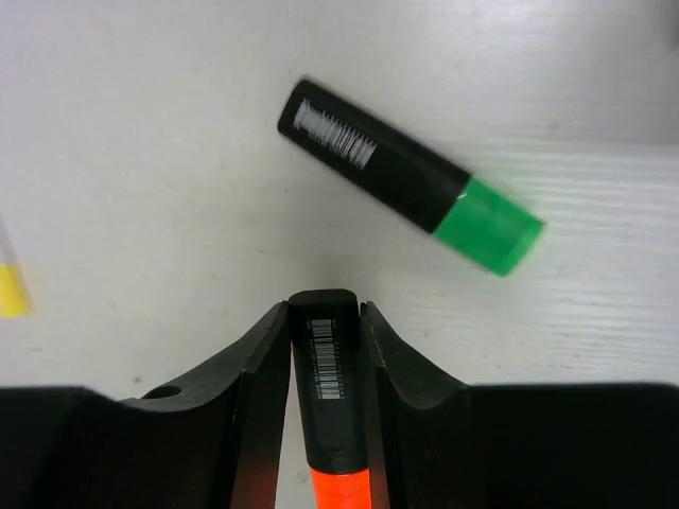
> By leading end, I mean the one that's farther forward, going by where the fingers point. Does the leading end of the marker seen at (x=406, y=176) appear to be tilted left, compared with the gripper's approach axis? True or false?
True.
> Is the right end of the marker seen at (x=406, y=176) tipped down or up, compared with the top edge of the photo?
Down.
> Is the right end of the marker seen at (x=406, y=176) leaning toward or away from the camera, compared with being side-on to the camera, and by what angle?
4 degrees toward.
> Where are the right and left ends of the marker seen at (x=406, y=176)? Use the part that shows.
(x=525, y=253) and (x=288, y=101)
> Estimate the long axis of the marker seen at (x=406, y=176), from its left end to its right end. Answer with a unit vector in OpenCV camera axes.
x=0.83, y=0.55, z=-0.09
